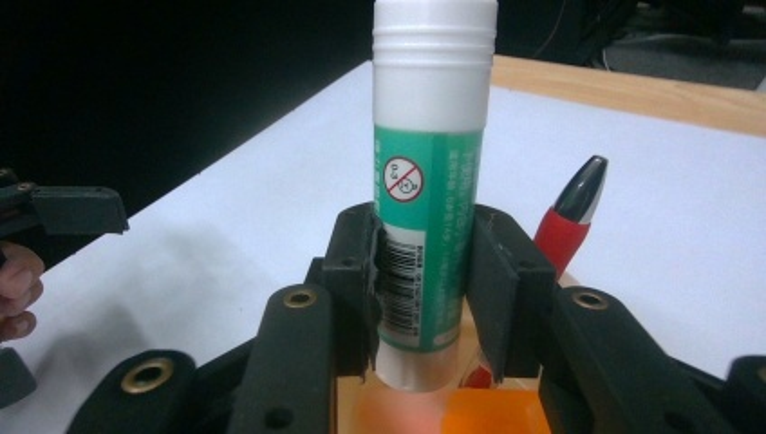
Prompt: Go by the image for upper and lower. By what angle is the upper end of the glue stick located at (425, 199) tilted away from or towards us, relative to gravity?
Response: 24 degrees away

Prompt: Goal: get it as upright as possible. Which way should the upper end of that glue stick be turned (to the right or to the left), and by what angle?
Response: Turn it 15 degrees left

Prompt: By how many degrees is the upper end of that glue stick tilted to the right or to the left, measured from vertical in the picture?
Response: 4 degrees right

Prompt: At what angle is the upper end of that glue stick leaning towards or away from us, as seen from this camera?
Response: 23 degrees towards

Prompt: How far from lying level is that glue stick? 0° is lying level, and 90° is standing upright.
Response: 63 degrees

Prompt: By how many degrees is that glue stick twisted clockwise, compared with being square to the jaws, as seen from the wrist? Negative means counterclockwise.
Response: 1

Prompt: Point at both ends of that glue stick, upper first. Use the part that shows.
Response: (438, 0) and (412, 390)

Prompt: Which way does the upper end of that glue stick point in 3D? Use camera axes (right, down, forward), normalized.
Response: (0.02, -0.93, -0.36)

